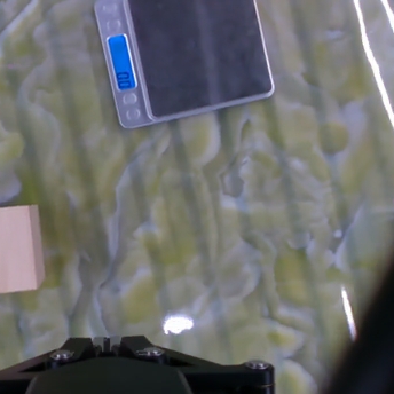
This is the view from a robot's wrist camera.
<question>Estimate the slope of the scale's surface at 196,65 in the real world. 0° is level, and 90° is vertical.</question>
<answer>1°.</answer>
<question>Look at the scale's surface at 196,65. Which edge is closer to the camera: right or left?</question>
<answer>Left.</answer>
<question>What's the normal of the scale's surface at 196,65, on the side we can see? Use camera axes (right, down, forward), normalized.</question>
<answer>(0.18, -0.02, -0.98)</answer>
